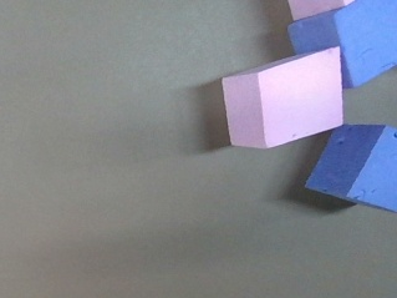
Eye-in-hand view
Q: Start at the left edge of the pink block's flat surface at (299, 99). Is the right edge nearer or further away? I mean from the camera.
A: further away
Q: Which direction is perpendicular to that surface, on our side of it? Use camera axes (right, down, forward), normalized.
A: [0.39, 0.08, -0.92]
